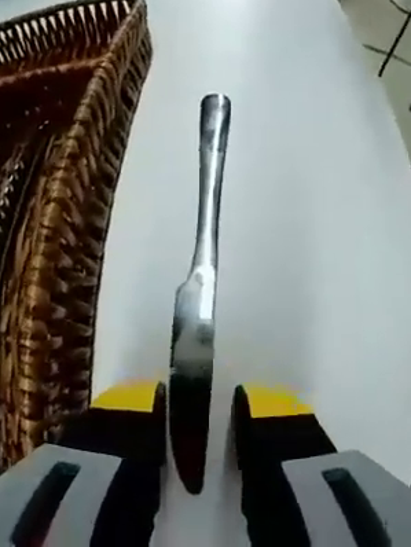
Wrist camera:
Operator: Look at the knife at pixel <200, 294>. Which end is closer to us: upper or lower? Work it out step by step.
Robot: Ends: lower <181, 492>; upper <219, 94>
Axis, upper to lower (right, down, forward): x=-0.09, y=0.95, z=-0.30
Result: The lower end.
